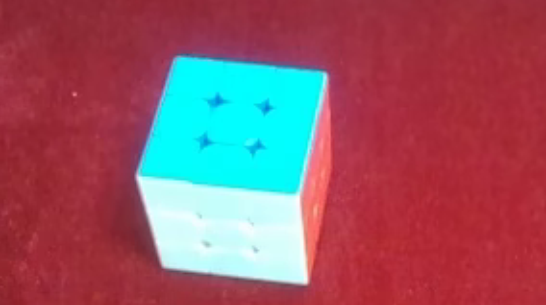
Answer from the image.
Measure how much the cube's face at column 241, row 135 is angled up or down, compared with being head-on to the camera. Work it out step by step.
Normal (right, down, forward): [-0.08, -0.64, -0.76]
Result: 41° up
